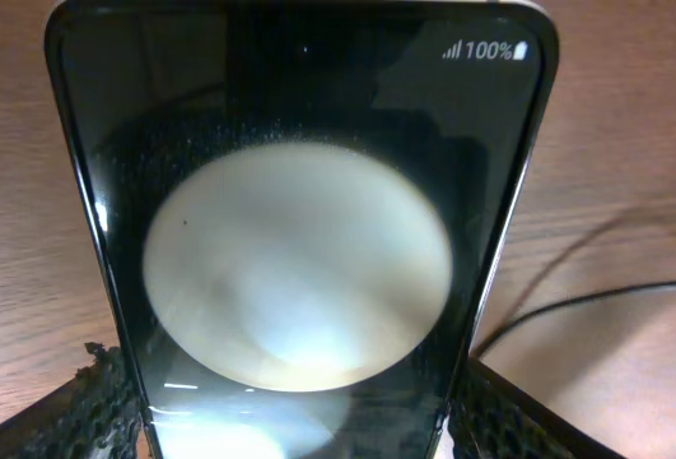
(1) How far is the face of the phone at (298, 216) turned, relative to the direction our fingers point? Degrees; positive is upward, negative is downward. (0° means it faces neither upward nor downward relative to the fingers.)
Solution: 0
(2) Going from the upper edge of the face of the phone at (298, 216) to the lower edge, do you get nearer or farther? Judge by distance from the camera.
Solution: Farther
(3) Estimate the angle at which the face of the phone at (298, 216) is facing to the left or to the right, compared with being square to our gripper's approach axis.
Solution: 1° to the right
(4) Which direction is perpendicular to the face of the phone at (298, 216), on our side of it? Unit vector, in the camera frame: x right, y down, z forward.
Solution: [0.08, 0.44, -0.89]
